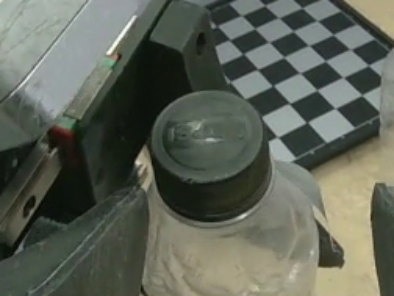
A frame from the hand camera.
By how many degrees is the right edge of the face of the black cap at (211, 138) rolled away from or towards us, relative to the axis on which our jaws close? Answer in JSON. {"direction": "away", "degrees": 2}
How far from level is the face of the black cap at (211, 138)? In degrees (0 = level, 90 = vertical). 13°
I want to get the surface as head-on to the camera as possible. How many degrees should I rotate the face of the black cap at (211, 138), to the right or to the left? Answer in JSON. {"turn": "right", "degrees": 3}
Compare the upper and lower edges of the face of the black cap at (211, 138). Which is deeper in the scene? upper
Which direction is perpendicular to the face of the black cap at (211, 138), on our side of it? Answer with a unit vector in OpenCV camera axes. x=-0.06, y=-0.50, z=-0.86
